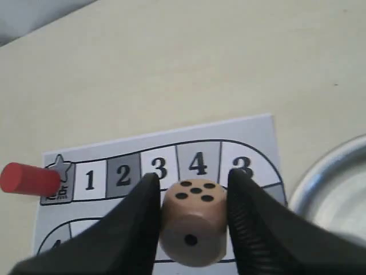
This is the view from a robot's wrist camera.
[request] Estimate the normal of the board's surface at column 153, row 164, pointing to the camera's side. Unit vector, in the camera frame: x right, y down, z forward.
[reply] [-0.39, -0.26, -0.88]
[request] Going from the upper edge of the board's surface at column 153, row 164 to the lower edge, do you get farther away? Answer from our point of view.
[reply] Nope
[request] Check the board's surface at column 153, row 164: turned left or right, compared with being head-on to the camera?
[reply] Left
